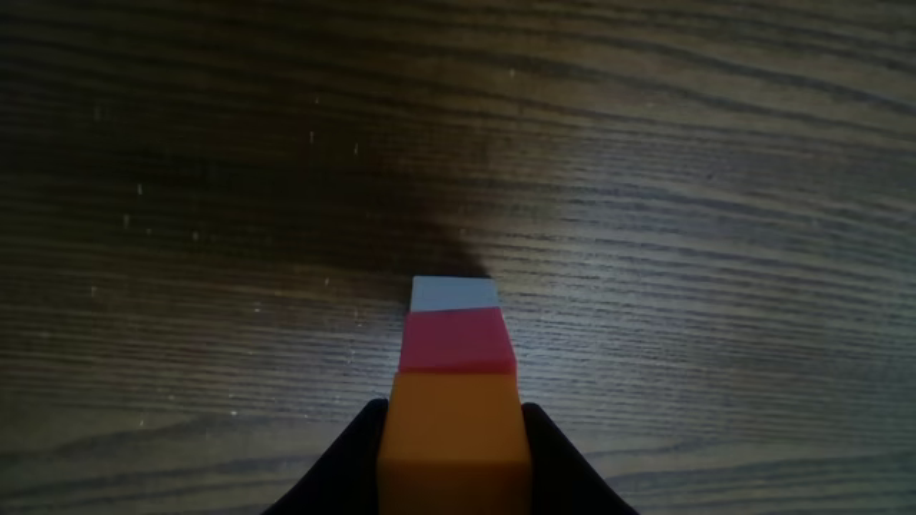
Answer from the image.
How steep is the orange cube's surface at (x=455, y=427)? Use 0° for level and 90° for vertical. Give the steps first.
Normal (right, down, forward): (0.00, -0.92, -0.39)
Up: (0.06, 0.31, -0.95)
Result: 85°
